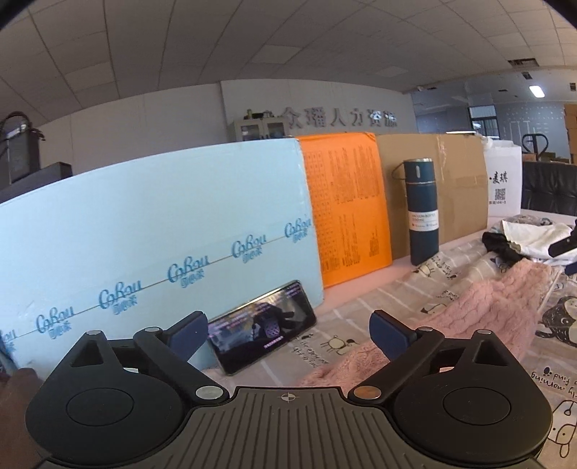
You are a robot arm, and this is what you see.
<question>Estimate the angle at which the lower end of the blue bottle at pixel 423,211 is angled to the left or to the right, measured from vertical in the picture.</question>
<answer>To the right by 3 degrees.</answer>
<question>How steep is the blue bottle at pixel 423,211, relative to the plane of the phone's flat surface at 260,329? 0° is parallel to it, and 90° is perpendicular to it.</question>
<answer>27 degrees.</answer>
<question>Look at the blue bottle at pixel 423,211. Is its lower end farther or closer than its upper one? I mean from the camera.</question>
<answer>Farther.</answer>
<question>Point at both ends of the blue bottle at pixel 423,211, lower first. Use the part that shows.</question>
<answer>424,265 and 418,158</answer>
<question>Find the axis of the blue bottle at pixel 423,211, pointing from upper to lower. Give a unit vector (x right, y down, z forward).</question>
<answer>(0.16, 0.96, 0.24)</answer>
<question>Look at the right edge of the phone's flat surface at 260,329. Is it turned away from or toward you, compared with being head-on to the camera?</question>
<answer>Away from me.</answer>
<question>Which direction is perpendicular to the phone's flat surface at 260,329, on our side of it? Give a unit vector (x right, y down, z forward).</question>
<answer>(0.50, -0.36, -0.79)</answer>
